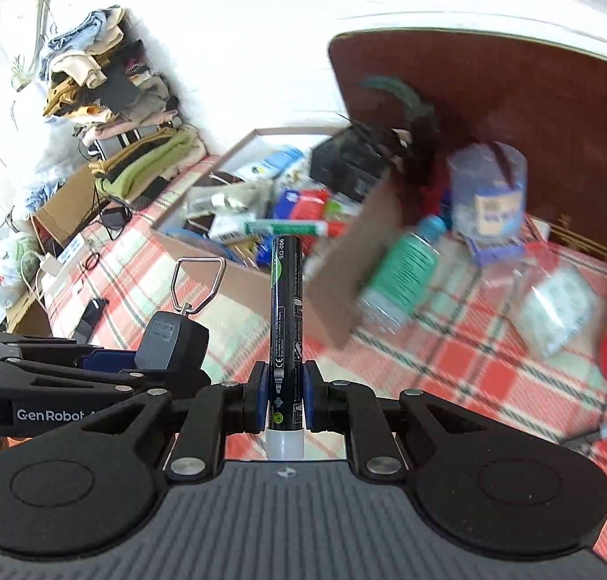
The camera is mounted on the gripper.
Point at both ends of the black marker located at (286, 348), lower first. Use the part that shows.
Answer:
(285, 460) and (286, 235)
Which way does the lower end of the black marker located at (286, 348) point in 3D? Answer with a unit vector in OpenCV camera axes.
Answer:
[0.02, 0.90, -0.44]
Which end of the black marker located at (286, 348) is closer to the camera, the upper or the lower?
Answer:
lower
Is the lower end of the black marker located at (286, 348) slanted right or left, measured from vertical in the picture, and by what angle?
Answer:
0 degrees
